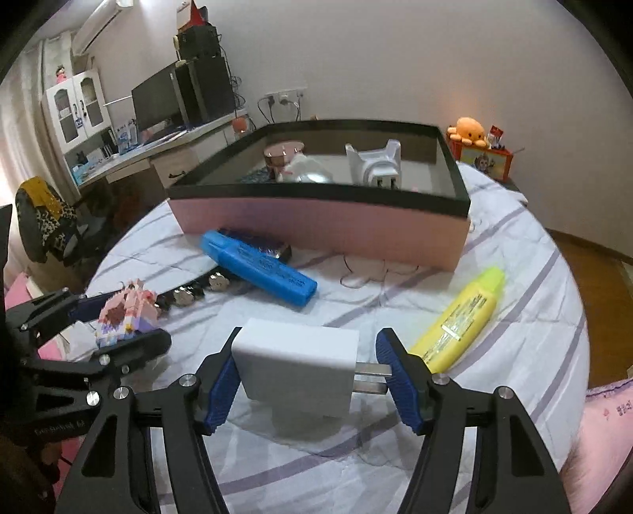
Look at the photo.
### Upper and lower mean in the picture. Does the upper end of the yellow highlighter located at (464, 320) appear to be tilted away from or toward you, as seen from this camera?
Away

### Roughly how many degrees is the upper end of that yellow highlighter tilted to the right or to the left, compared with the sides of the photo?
37 degrees right

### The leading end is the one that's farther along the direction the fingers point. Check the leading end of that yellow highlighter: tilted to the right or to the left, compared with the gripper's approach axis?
Right

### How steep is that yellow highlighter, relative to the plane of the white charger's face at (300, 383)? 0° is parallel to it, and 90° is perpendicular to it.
39 degrees

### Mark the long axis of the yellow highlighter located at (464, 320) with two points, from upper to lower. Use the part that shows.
(500, 267) and (423, 368)

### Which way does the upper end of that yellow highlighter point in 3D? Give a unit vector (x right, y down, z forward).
(0.79, -0.52, 0.33)

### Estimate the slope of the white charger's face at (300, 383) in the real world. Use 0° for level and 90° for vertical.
70 degrees

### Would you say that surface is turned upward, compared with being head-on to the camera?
Nope

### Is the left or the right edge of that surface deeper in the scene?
Left

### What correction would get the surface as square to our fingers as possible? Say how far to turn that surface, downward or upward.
Turn it 11 degrees up

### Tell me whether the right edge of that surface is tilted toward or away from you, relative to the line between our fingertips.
Toward

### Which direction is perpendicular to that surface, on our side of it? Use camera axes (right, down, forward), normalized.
(-0.18, 0.37, -0.91)

